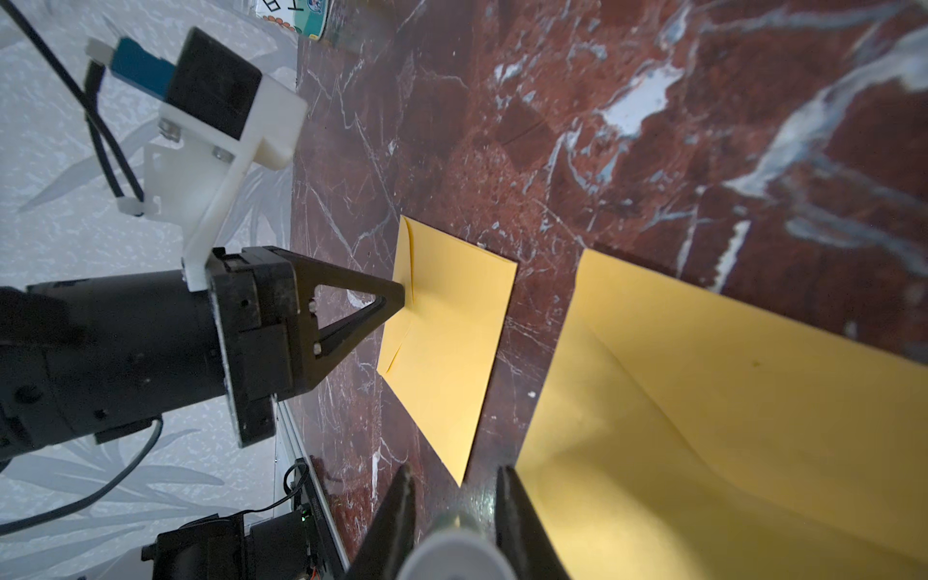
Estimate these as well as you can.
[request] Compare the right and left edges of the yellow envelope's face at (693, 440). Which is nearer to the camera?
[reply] The right edge.
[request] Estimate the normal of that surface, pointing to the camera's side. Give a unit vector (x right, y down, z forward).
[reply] x=-0.79, y=-0.01, z=-0.62
